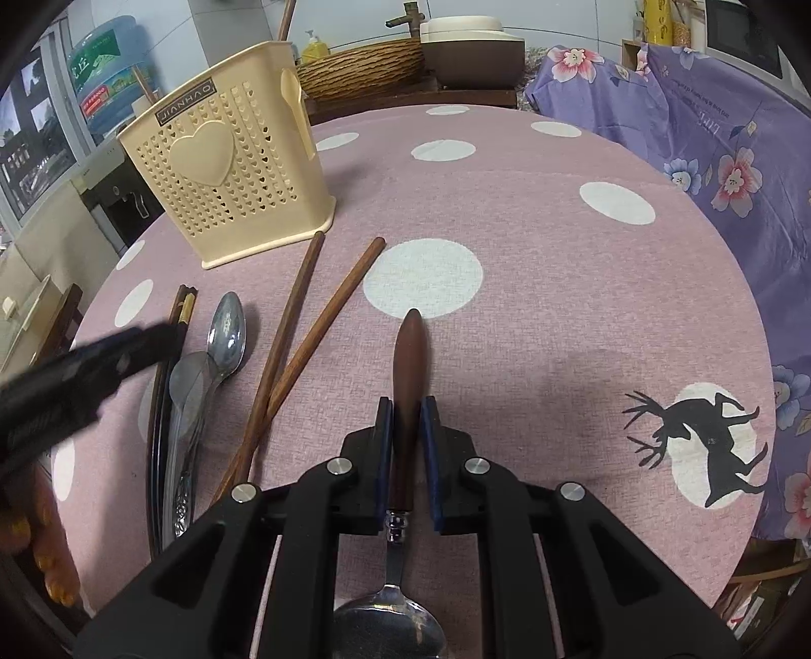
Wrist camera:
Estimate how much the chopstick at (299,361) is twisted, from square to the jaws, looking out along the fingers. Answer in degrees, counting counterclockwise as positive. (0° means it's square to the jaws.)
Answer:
-31
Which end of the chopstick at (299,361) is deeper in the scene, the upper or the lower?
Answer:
the upper end
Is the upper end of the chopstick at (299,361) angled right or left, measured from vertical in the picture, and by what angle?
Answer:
right by 31°
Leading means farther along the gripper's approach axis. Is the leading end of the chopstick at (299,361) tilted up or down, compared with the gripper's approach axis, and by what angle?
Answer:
up by 43°
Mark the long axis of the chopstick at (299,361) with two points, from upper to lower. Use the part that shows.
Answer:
(381,237) and (228,490)
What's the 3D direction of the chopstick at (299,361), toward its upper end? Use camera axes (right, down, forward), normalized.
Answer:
(0.38, -0.78, 0.49)
